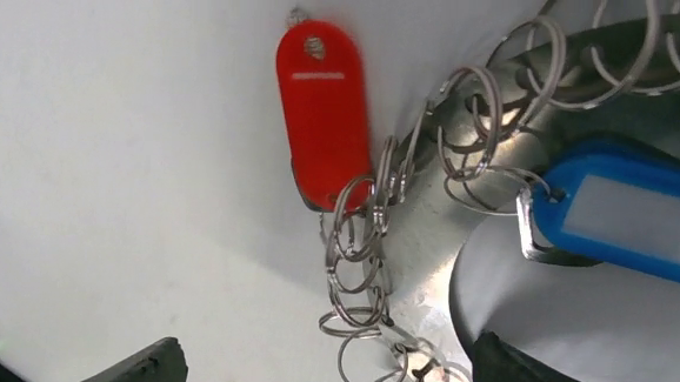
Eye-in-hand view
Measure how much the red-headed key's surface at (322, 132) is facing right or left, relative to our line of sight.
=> 13 degrees left
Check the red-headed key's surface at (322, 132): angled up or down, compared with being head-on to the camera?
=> down
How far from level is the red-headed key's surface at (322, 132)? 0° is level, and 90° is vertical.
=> 18 degrees
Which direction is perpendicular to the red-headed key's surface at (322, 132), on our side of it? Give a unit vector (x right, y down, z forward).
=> (-0.19, 0.43, -0.88)
